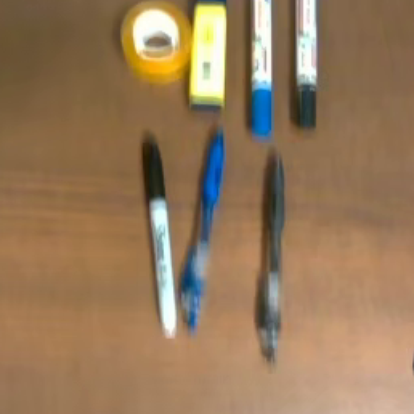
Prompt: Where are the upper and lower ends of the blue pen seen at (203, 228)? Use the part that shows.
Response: (221, 129) and (185, 332)

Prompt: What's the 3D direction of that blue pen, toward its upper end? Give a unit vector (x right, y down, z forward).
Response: x=0.18, y=-0.97, z=0.15

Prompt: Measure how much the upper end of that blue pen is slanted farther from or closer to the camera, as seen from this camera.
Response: Farther by 7 degrees.

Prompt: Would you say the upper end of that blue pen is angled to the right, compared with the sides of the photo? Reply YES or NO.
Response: YES

